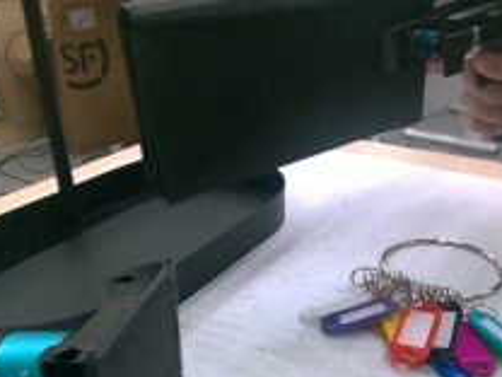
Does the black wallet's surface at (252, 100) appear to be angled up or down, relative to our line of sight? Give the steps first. Normal (right, down, forward): (0.49, 0.30, -0.82)
Result: down
